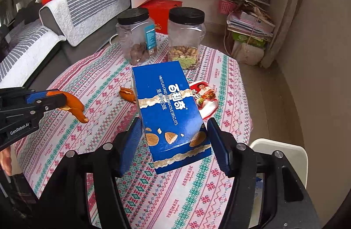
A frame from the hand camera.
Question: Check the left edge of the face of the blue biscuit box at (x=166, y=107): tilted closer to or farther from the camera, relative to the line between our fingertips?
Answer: closer

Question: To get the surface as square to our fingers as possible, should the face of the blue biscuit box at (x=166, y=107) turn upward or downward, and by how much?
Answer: turn it 43 deg down

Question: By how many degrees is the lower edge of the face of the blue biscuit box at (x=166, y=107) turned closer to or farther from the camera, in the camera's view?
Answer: 19 deg closer

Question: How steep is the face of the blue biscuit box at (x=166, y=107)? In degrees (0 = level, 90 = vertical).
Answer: 16 deg

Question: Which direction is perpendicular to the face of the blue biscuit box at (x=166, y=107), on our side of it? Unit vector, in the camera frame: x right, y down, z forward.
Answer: x=0.17, y=-0.28, z=-0.95

